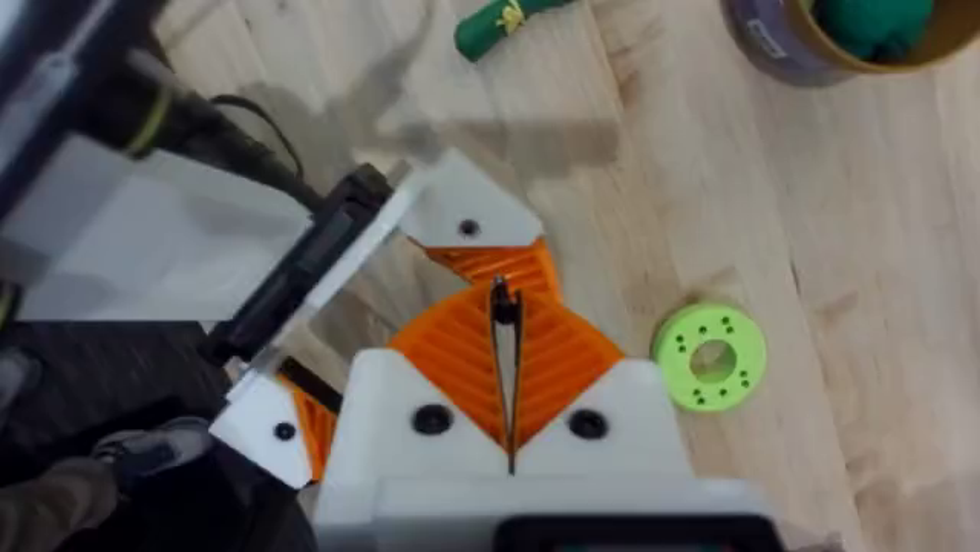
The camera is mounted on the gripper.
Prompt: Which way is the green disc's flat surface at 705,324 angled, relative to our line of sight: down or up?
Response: Down.

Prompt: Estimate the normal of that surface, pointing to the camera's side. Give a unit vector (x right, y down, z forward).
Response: x=0.05, y=0.23, z=-0.97

